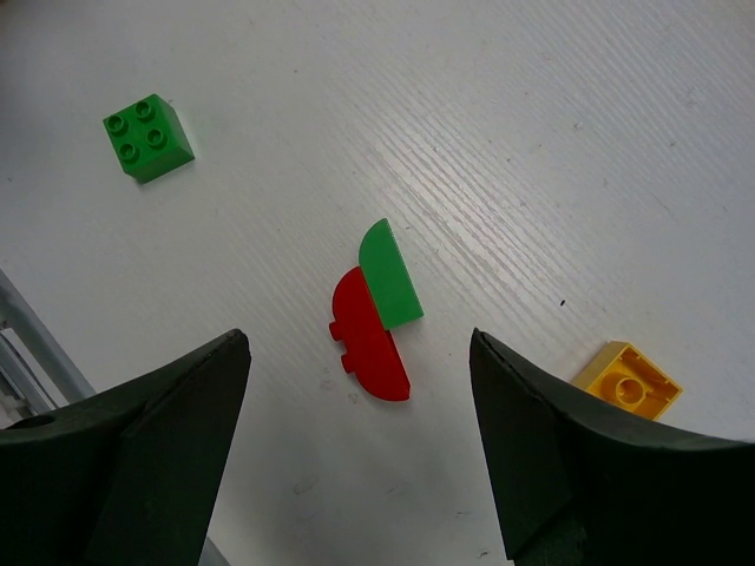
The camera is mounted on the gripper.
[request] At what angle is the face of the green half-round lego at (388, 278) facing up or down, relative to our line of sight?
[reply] 4° up
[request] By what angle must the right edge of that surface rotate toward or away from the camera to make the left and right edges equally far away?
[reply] Turn it 4° away from the camera
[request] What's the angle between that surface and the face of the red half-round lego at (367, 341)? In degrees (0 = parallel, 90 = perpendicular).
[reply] 1°
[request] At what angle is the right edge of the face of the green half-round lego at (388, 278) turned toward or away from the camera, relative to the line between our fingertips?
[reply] 6° toward the camera
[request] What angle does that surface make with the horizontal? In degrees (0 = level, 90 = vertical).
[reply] 1°
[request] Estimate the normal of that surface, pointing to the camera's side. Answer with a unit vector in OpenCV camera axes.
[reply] x=-0.10, y=-0.06, z=-0.99
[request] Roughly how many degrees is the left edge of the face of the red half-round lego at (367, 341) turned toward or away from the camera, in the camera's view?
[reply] 8° away from the camera
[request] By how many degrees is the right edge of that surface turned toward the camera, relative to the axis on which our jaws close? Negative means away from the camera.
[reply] 6
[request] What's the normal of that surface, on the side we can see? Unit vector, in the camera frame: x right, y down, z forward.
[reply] x=-0.11, y=-0.05, z=-0.99
